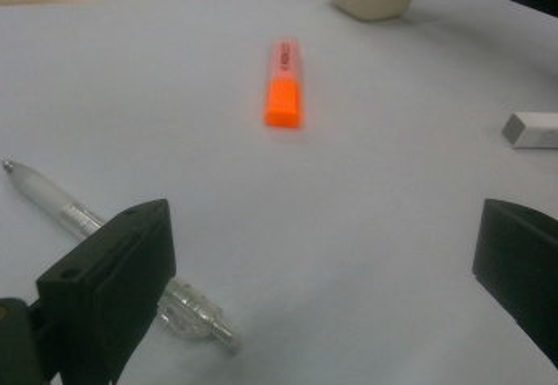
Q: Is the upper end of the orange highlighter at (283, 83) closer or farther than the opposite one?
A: farther
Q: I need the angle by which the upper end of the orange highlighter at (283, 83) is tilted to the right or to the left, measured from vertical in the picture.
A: to the right by 3°
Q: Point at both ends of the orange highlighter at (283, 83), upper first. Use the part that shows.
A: (286, 37) and (281, 126)
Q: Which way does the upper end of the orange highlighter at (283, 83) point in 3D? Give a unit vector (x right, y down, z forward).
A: x=0.04, y=-0.74, z=0.68
